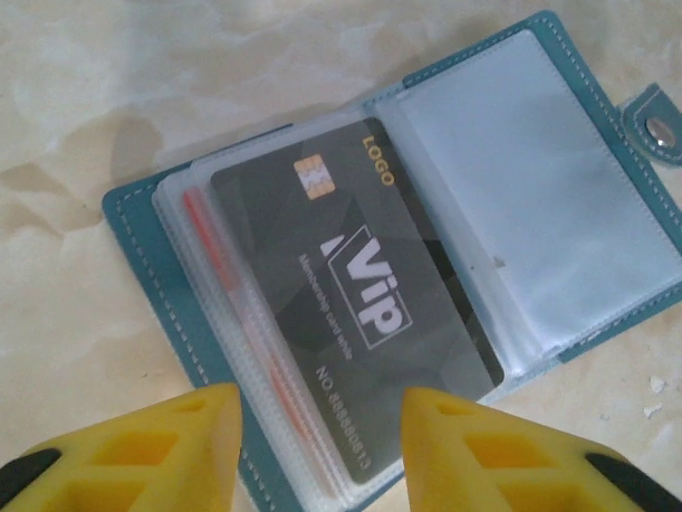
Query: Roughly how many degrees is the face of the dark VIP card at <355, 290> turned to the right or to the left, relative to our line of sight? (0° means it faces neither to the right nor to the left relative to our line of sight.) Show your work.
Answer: Normal (right, down, forward): [0.36, -0.16, -0.92]
Result: Right by 23 degrees.
